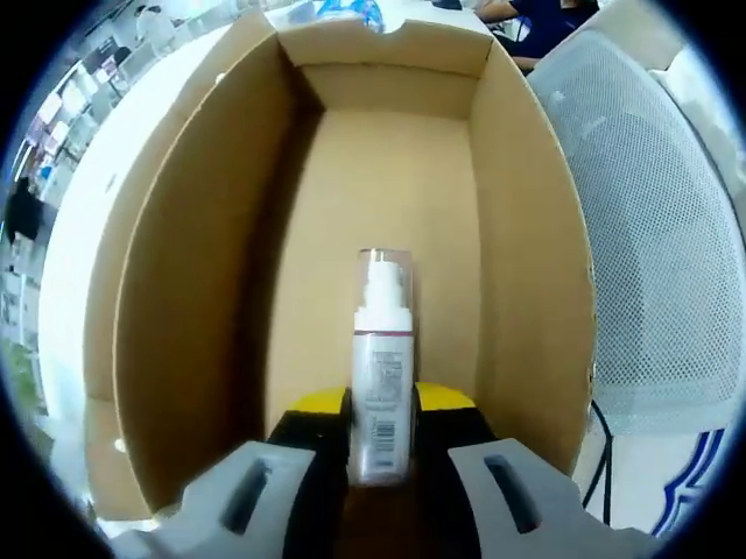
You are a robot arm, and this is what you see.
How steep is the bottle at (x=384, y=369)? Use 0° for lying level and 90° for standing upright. 7 degrees
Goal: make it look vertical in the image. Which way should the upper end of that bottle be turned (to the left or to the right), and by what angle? Turn it to the left by 1 degree
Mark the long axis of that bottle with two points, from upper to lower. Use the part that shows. (x=386, y=250) and (x=380, y=485)
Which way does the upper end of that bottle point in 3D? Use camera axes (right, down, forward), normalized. (0.04, -0.94, 0.35)
